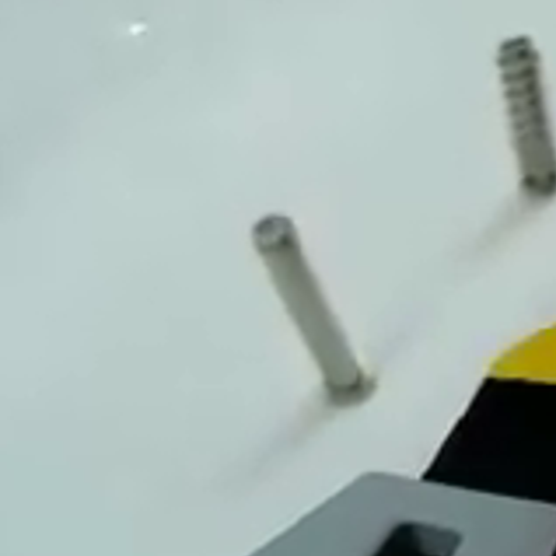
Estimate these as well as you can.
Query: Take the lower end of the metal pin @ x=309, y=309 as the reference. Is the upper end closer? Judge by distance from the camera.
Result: yes
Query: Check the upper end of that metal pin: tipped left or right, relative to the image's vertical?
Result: left
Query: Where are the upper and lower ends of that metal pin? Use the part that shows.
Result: x=266, y=216 and x=357, y=399
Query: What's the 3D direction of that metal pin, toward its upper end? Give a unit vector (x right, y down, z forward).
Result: [-0.33, -0.73, -0.60]
